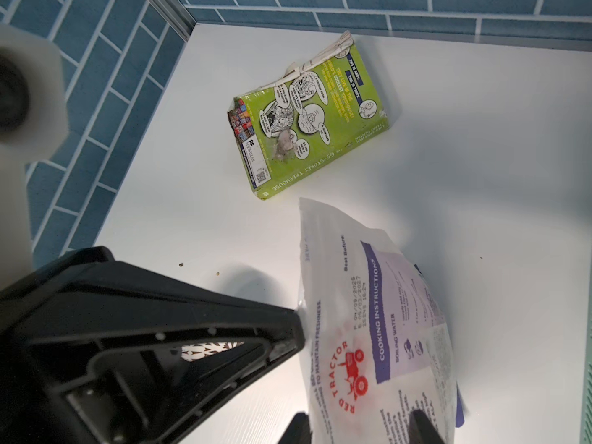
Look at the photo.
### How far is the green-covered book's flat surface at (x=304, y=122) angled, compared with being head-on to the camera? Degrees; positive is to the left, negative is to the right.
25

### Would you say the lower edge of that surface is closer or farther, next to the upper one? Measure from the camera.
Closer

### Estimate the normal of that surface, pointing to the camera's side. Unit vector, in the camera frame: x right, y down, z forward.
(-0.42, -0.22, -0.88)

